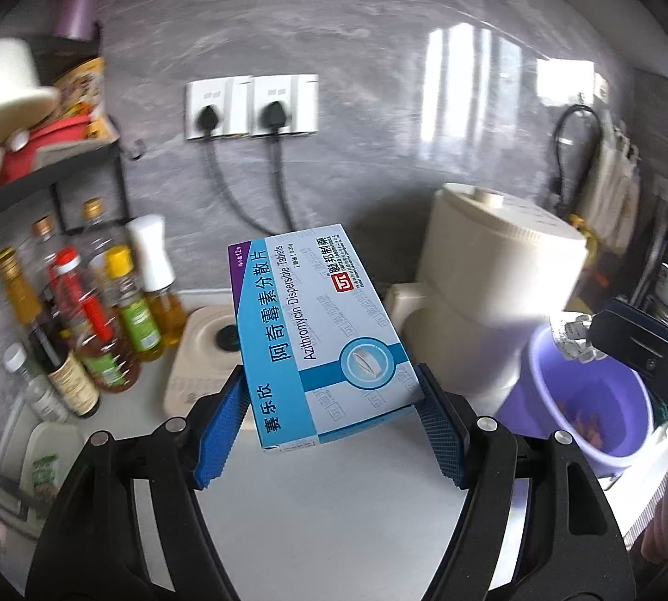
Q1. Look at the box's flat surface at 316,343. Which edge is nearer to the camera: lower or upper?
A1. the lower edge

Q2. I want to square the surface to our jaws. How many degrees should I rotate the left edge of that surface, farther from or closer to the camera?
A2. turn it 1° farther from the camera

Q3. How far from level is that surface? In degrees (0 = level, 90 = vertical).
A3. 19°

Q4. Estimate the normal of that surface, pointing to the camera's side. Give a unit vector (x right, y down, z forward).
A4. x=0.05, y=-0.57, z=-0.82

